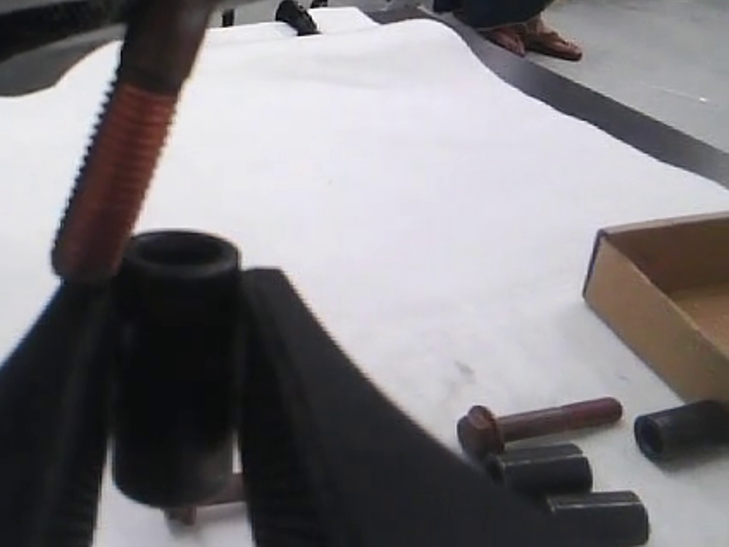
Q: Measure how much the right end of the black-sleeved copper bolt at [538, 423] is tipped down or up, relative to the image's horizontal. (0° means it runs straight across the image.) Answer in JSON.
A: {"direction": "up", "degrees": 10}
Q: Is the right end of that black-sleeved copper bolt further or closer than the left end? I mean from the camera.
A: further
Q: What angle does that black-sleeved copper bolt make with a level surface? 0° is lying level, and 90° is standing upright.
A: 7°
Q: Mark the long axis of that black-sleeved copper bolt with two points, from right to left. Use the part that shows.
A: [622, 408] and [458, 437]
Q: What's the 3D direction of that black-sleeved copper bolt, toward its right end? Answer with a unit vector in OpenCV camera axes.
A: (0.84, -0.10, 0.53)
